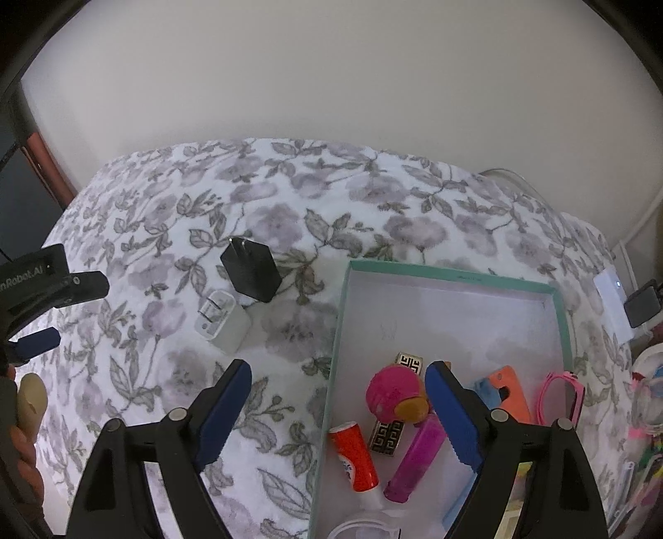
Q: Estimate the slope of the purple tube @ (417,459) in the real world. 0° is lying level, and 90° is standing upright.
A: 26 deg
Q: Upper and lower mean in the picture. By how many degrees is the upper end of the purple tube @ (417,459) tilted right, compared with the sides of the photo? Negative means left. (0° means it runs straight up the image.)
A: 29
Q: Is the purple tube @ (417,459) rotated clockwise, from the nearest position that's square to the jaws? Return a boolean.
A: True
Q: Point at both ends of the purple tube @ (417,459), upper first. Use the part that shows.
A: (439,415) and (392,501)
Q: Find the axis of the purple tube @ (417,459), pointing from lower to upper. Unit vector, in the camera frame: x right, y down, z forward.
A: x=0.28, y=-0.96, z=0.06
